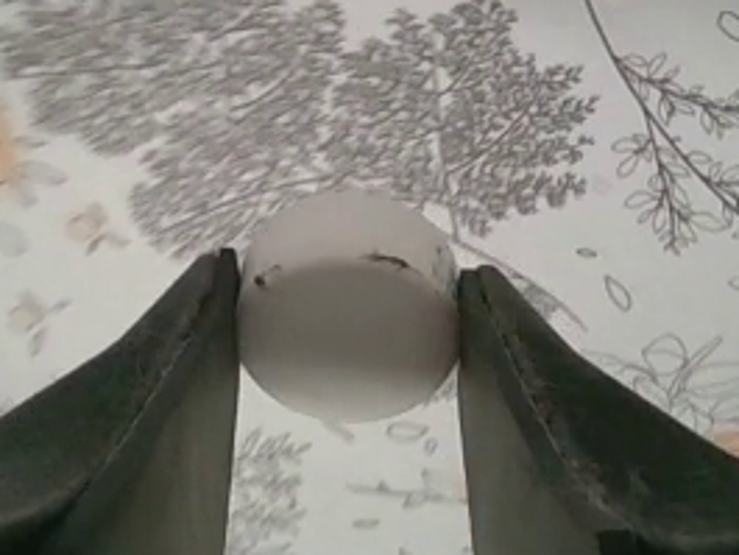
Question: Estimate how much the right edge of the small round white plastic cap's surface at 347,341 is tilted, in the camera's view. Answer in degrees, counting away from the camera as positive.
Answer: -1

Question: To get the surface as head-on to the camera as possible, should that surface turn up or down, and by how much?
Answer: turn it 42° up

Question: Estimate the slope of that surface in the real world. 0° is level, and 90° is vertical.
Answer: 12°

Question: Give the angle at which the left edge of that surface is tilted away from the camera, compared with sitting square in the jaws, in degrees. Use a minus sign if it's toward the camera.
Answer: 0

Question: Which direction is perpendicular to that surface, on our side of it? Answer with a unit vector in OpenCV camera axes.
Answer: [0.00, 0.62, -0.78]

